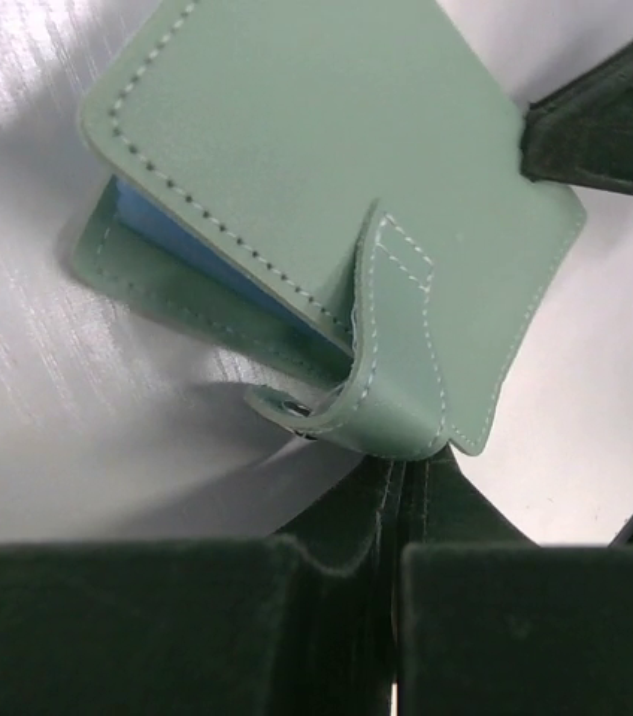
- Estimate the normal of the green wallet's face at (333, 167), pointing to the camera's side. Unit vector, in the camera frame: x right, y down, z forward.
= (0.60, 0.07, -0.79)
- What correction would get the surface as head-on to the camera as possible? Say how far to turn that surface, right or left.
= Turn it left by 39 degrees
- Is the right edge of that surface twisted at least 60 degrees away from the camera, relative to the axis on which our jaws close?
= No
